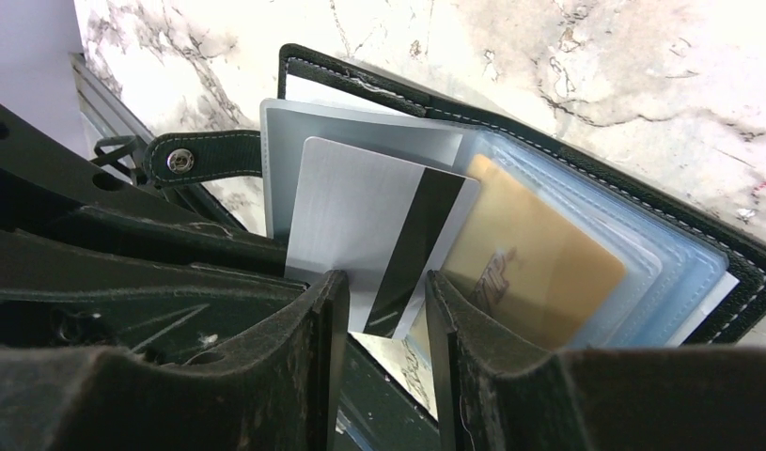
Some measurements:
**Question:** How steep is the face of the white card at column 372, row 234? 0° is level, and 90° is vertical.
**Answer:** 45°

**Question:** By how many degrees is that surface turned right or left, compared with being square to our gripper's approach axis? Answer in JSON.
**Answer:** {"direction": "none", "degrees": 0}

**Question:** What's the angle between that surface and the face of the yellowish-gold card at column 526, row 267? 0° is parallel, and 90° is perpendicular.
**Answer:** 47°

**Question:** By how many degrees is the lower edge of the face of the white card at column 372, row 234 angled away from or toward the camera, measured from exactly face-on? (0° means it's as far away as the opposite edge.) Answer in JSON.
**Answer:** {"direction": "away", "degrees": 37}

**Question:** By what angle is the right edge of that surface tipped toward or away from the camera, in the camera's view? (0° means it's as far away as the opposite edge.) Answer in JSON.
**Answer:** {"direction": "toward", "degrees": 4}

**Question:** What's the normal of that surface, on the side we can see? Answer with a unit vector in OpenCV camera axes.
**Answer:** [-0.04, 0.59, -0.81]

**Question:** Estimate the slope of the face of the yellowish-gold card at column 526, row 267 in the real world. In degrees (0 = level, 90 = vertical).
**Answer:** 4°

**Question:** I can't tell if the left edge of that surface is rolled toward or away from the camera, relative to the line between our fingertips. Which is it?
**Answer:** away

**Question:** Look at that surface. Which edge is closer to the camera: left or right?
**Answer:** right

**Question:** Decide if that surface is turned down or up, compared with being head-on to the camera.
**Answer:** down

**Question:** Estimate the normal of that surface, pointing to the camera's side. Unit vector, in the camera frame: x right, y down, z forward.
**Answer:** [-0.72, 0.20, -0.66]

